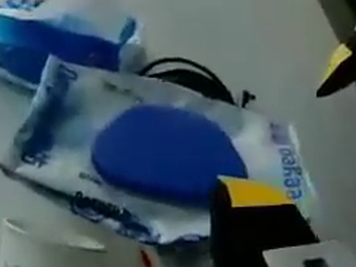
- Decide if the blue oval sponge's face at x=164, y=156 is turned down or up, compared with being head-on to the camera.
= up
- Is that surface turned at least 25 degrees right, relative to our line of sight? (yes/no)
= no
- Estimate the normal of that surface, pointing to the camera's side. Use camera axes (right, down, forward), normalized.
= [0.28, -0.54, -0.80]
